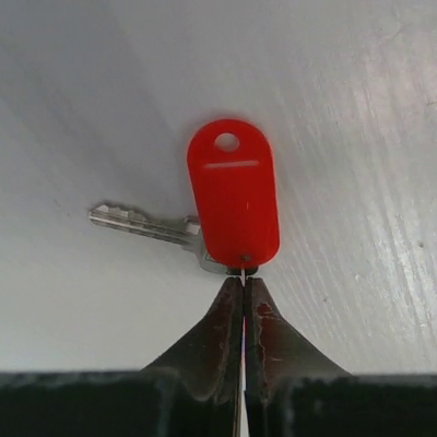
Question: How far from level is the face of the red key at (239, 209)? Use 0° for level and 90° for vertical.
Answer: 3 degrees

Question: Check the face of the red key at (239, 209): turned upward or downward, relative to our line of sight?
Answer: Downward

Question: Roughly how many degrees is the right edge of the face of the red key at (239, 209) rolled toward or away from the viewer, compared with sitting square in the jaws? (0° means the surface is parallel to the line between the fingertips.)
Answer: Toward the viewer by 1 degree

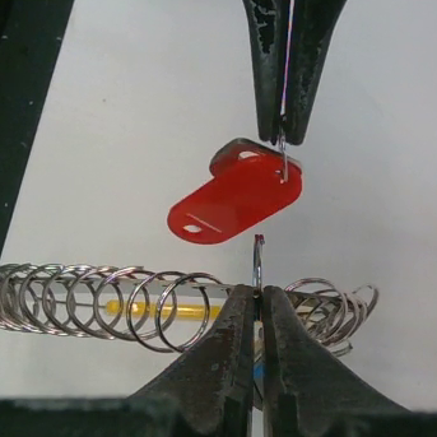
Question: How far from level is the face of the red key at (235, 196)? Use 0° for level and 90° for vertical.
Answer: 73 degrees

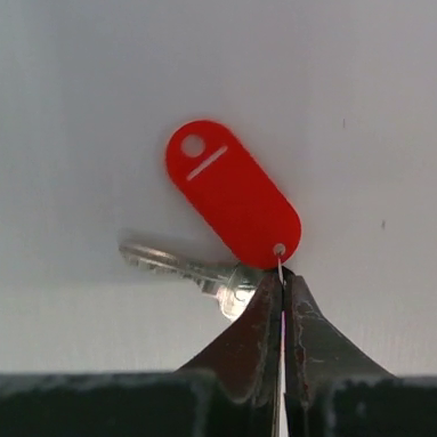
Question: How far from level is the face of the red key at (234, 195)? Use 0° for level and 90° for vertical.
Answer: 2 degrees

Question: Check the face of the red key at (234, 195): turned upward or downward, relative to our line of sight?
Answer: Downward

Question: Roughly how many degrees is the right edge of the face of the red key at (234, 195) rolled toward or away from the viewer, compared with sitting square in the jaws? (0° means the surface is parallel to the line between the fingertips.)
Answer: Away from the viewer by 12 degrees

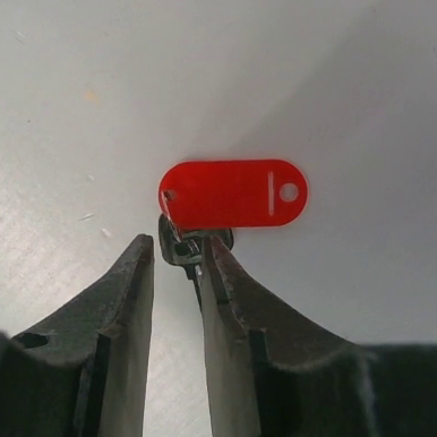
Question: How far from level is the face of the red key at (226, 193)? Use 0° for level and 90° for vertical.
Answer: 5 degrees

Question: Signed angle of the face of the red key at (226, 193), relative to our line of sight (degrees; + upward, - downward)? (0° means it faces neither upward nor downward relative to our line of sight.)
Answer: -1

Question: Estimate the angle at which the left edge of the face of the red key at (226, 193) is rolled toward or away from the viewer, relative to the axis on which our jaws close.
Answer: Away from the viewer by 3 degrees

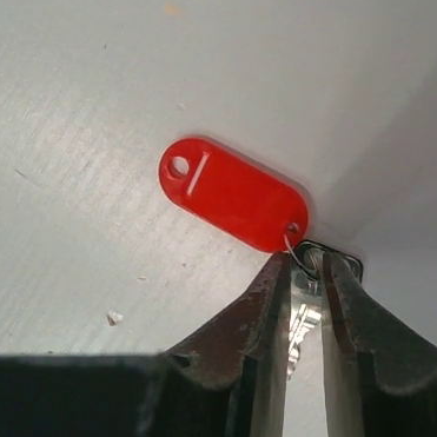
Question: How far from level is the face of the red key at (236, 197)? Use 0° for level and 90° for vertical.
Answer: 1 degree

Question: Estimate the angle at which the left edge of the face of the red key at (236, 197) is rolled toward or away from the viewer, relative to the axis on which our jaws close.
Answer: Away from the viewer by 7 degrees

